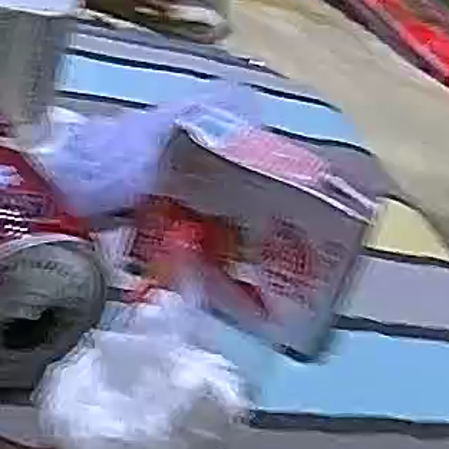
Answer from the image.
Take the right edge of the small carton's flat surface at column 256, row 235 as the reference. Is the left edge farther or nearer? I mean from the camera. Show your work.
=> Normal (right, down, forward): x=-0.32, y=0.25, z=-0.92
Result: Farther.
